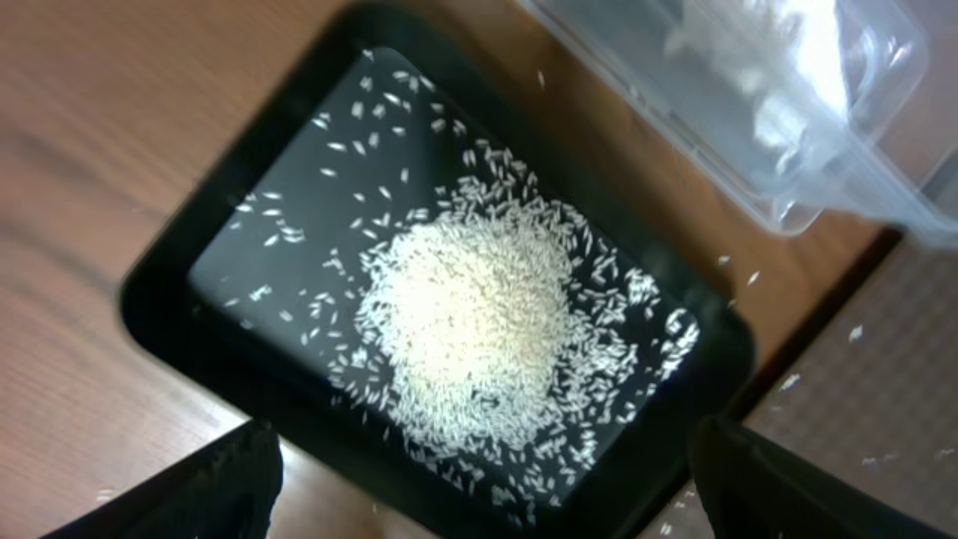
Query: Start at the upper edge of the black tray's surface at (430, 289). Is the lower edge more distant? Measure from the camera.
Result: Yep.
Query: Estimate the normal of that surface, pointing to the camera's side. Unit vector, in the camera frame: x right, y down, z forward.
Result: x=0.16, y=0.16, z=-0.97
